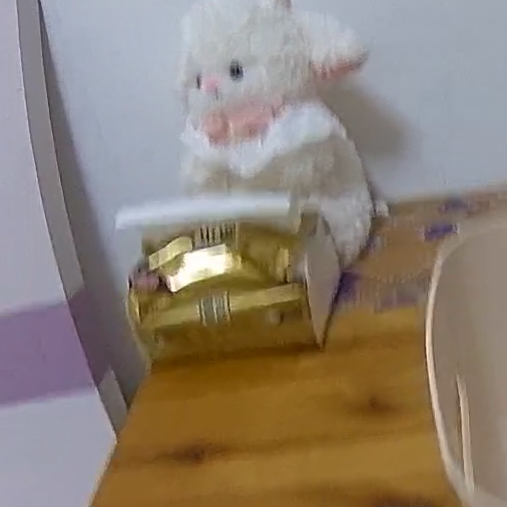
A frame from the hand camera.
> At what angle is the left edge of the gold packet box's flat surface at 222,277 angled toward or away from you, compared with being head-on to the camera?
21 degrees away from me.
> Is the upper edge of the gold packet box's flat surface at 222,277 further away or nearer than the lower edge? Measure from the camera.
Further away.
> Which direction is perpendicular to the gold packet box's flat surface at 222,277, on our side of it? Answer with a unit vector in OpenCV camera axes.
(-0.29, -0.36, -0.89)
